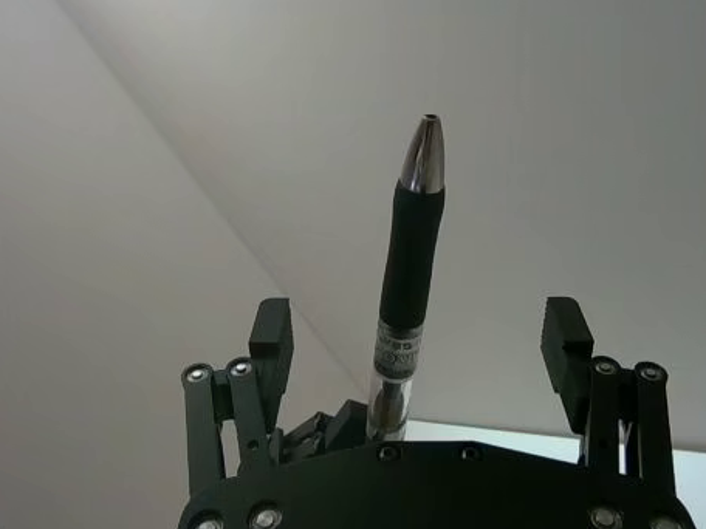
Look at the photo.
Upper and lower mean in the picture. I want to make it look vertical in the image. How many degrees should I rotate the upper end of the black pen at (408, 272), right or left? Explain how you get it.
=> Ends: upper (432, 115); lower (383, 440)
Result: turn it 9° left
